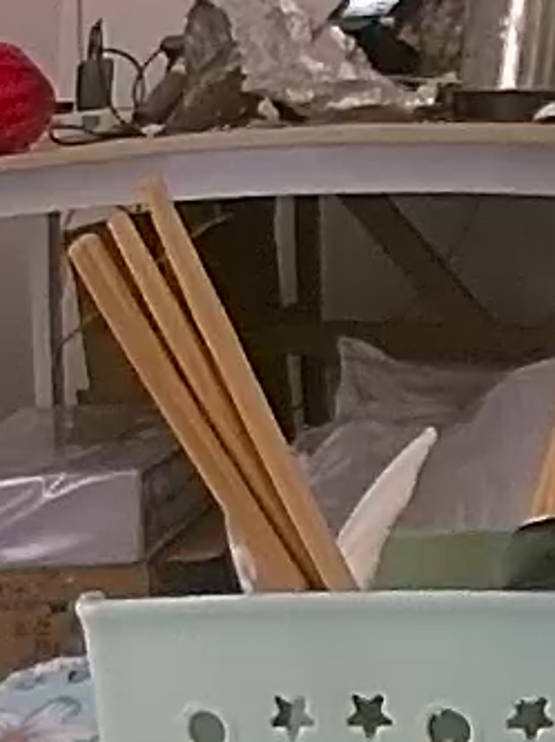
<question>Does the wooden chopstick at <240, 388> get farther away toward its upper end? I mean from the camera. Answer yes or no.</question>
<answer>No.</answer>
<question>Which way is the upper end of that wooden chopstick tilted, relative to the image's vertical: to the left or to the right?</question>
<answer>To the left.</answer>
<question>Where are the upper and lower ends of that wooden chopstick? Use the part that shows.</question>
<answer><149, 181> and <340, 594></answer>
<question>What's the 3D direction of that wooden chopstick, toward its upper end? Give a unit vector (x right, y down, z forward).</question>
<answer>(-0.44, -0.89, -0.14)</answer>
